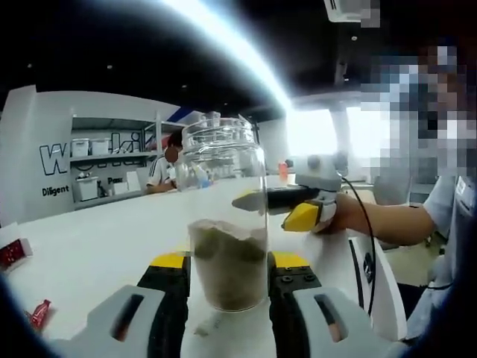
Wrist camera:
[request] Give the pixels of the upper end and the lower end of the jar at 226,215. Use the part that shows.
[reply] 216,118 and 239,310
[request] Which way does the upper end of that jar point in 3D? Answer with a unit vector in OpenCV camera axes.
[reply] [-0.10, -0.99, -0.04]
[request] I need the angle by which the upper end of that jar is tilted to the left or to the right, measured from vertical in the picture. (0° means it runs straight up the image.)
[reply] left by 7°
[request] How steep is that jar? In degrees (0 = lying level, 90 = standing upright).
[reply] 88°
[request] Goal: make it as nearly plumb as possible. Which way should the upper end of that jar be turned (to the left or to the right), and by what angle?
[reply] 0°
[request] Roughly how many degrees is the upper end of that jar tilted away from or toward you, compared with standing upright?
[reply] away by 2°
